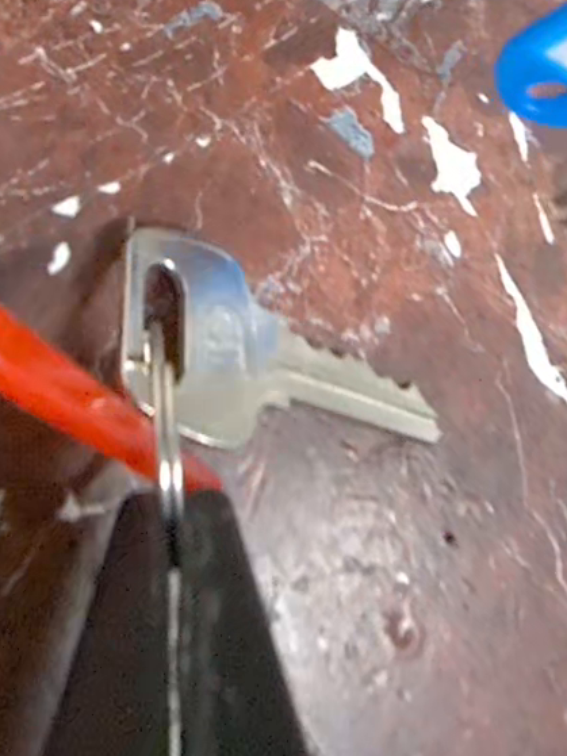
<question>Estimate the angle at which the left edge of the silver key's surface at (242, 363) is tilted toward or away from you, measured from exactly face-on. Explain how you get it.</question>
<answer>Normal (right, down, forward): x=0.66, y=-0.08, z=-0.75
Result: toward by 39 deg</answer>
